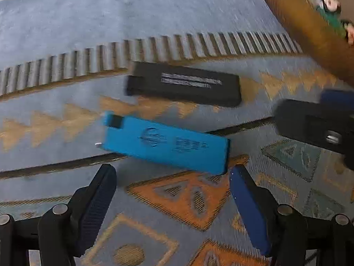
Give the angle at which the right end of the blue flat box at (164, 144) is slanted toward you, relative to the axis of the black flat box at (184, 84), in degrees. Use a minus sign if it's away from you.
3
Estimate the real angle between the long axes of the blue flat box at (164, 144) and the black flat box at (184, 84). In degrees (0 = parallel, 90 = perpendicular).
7 degrees.
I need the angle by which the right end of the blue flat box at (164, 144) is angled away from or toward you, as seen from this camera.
Away by 5 degrees.
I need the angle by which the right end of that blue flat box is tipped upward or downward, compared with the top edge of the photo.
Down by 13 degrees.
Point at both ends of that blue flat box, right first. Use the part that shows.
(229, 158) and (100, 129)
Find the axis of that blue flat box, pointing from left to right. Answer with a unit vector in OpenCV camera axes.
x=0.97, y=0.22, z=0.13
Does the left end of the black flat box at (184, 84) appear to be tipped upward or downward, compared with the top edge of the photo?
Up.
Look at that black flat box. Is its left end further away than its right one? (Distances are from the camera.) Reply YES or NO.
NO
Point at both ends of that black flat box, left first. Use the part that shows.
(126, 76) and (243, 94)
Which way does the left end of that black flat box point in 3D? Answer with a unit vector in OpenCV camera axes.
x=-0.98, y=-0.11, z=-0.19
